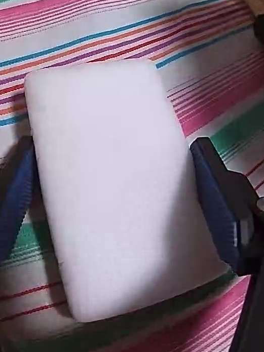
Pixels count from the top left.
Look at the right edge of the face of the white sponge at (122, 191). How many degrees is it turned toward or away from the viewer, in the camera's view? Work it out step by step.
Normal (right, down, forward): [0.18, -0.22, -0.96]
Result: Away by 9 deg.
